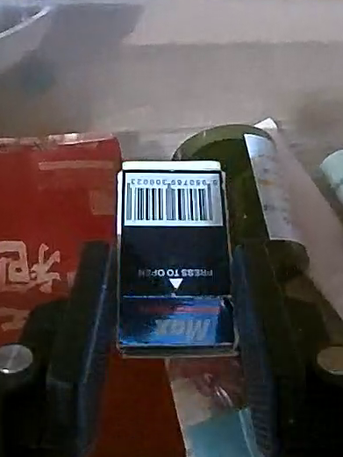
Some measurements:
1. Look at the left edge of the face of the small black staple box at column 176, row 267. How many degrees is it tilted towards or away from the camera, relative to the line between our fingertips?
1 degree towards the camera.
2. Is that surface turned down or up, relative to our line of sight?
Up.
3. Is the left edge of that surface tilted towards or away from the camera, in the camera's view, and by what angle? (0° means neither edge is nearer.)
2 degrees towards the camera.
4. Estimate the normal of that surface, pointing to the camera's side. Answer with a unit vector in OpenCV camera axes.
x=0.02, y=-0.36, z=-0.93
